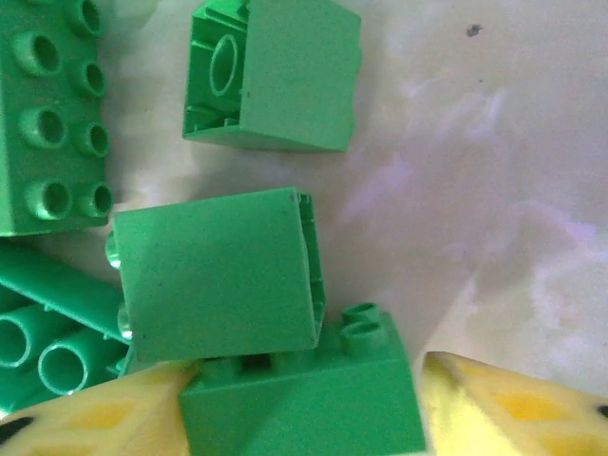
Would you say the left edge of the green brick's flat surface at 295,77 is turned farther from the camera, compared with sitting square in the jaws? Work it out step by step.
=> Normal (right, down, forward): [0.60, 0.13, -0.79]
Line between the fingertips: [1.00, -0.03, -0.02]
Result: No
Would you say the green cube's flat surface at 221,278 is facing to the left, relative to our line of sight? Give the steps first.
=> Normal (right, down, forward): [-0.11, 0.06, -0.99]
Result: Yes
